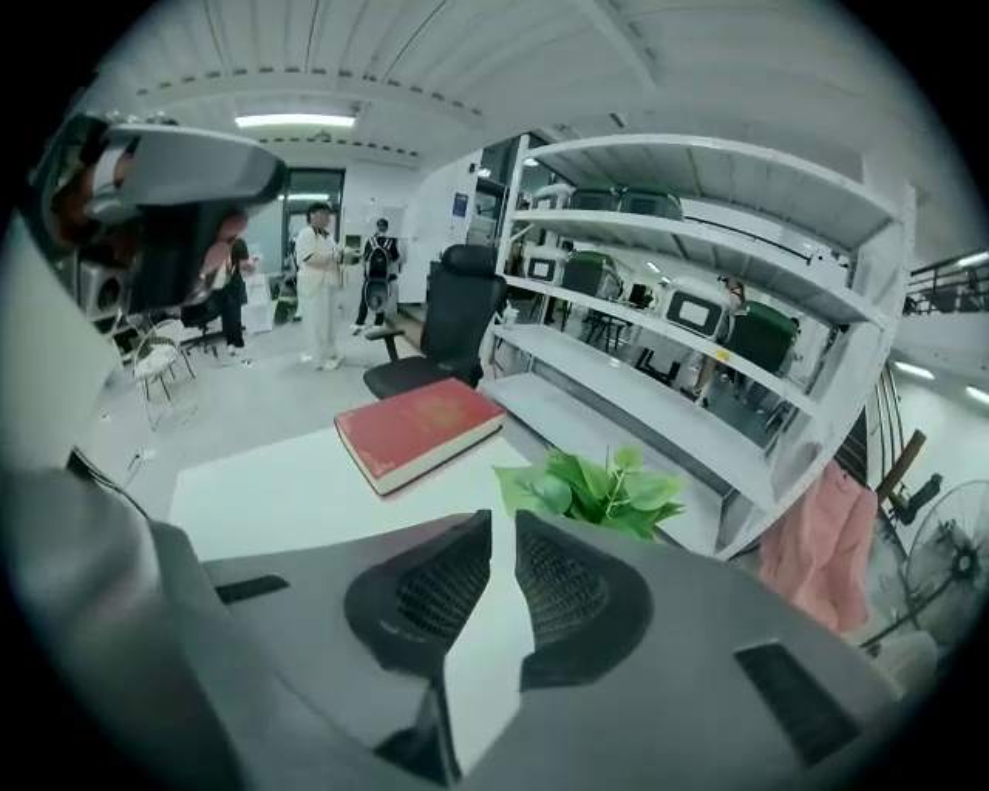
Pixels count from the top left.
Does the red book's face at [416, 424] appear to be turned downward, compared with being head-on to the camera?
no

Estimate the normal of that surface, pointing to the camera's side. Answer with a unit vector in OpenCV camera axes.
[0.16, -0.86, -0.49]

